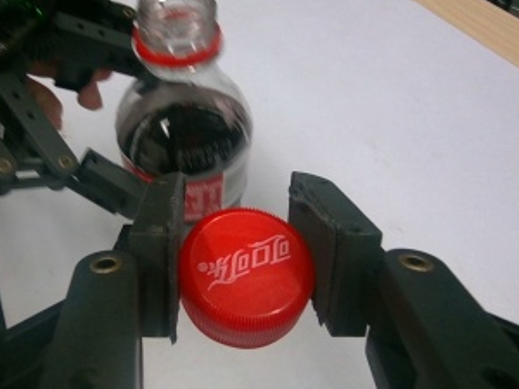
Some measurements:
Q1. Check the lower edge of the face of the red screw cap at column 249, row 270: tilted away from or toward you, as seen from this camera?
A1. Toward me.

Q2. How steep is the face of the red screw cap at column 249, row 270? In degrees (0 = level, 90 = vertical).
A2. 8°.

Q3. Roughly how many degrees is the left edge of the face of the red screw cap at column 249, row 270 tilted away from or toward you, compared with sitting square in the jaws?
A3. Toward me by 1°.

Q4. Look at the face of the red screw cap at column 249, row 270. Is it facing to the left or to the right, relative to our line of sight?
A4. To the right.

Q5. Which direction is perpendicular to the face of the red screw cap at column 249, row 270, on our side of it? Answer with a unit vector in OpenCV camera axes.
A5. (0.14, -0.59, -0.79)

